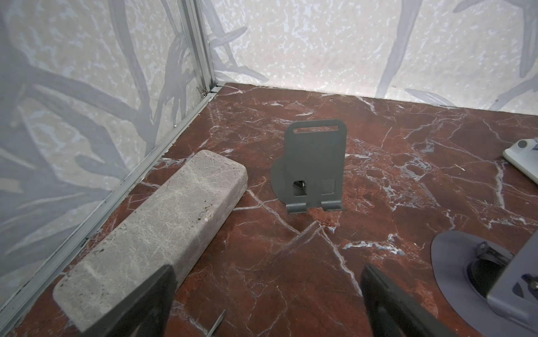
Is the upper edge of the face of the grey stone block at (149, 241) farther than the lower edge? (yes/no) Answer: Yes.
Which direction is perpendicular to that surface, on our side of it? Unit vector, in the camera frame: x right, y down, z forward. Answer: x=0.01, y=-0.68, z=-0.74
